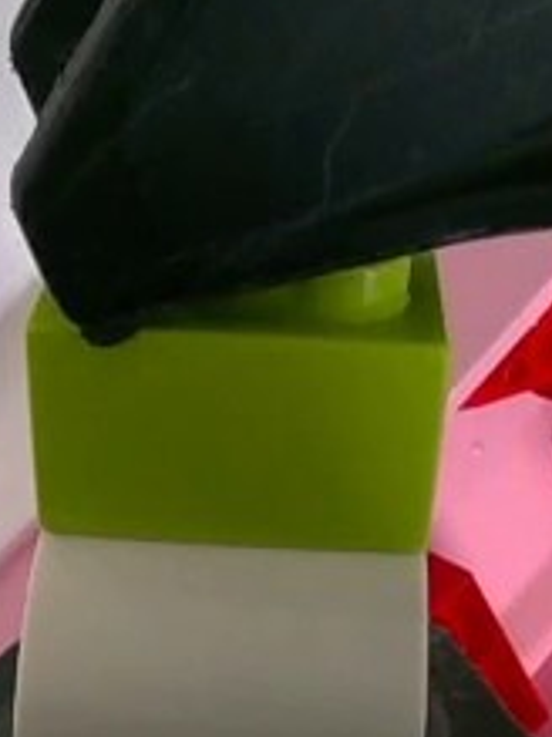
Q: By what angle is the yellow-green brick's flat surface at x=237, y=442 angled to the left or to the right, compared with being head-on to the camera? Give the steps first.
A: Normal (right, down, forward): x=0.00, y=0.44, z=-0.90
Result: To the left by 2°
